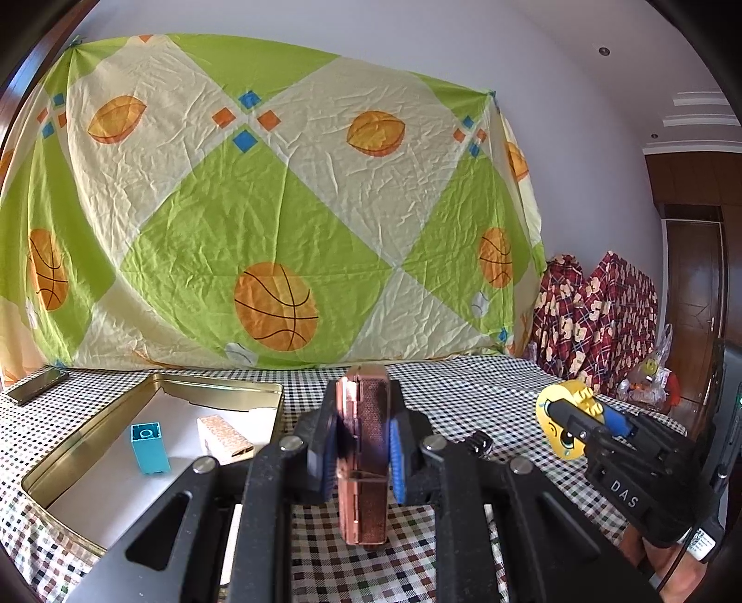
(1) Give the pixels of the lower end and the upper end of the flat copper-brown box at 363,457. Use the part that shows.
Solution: 365,547 and 361,365
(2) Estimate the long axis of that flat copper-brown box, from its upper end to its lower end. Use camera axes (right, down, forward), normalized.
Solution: x=0.02, y=0.99, z=-0.13
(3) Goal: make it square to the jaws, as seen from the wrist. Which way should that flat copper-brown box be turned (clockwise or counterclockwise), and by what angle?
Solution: Turn it 1° CW
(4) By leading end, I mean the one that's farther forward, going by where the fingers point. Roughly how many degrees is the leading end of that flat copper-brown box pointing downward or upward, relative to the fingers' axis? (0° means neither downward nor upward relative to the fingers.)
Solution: 70° up
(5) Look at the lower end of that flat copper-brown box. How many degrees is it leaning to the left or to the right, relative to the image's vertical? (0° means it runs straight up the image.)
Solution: 1° right
